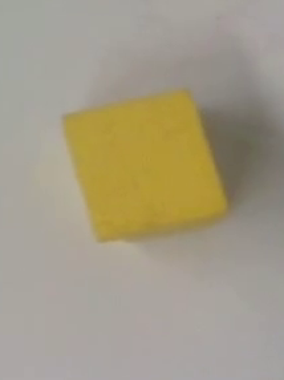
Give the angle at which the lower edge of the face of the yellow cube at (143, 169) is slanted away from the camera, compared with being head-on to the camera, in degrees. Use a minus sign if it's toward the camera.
-7
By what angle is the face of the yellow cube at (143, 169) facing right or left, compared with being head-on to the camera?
right by 1°
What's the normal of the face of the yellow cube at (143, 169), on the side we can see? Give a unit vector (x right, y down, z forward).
x=0.01, y=-0.11, z=-0.99
